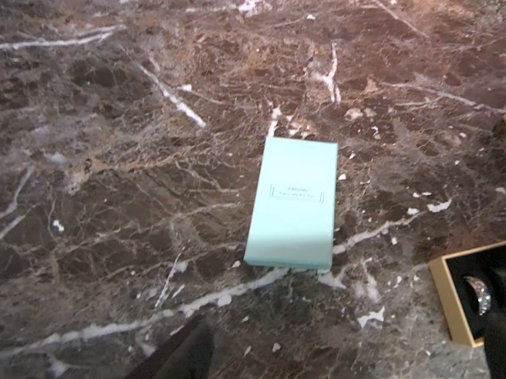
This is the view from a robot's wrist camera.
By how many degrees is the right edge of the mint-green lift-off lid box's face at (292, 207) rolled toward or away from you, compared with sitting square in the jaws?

Away by 7°

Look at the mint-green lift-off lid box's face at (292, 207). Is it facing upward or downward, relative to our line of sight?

Up

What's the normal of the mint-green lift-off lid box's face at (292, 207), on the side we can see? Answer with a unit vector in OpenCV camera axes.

(-0.17, -0.39, -0.91)

